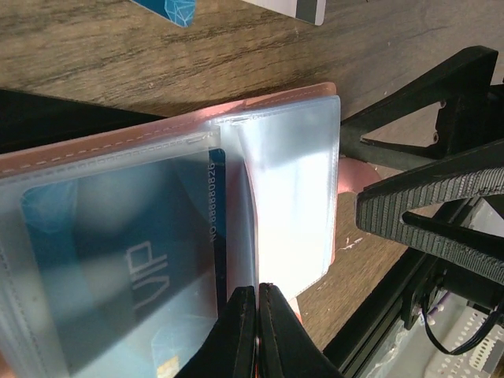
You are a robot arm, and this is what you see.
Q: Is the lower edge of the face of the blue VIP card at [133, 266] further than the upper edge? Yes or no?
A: yes
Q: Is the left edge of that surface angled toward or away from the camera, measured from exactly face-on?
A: toward the camera
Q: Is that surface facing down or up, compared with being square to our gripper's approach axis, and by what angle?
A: up by 1 degree
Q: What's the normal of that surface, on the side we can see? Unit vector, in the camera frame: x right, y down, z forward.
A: x=0.69, y=0.27, z=-0.67
